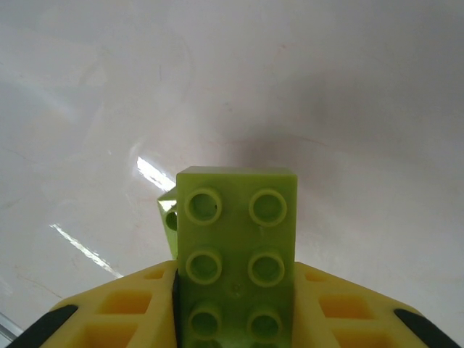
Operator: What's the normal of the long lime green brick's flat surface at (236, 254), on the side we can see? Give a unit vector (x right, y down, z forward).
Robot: (-0.05, 0.11, -0.99)
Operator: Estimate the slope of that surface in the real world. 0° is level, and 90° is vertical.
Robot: 13 degrees
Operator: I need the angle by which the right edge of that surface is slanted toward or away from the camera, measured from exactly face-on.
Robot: toward by 2 degrees
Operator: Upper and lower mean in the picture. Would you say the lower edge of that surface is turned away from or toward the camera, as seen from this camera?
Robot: away
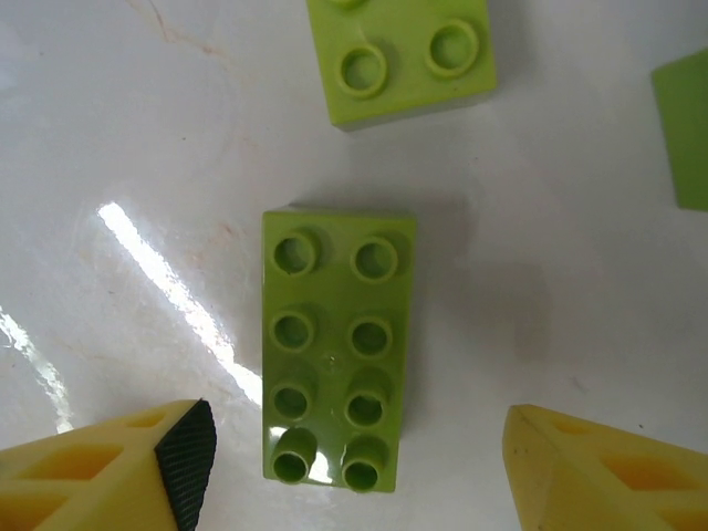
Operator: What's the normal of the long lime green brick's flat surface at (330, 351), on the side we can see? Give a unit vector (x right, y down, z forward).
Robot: (-0.11, 0.22, -0.97)
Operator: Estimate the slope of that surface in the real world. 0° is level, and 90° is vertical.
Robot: 0 degrees
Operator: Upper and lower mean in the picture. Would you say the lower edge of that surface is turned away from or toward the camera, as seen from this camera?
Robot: away
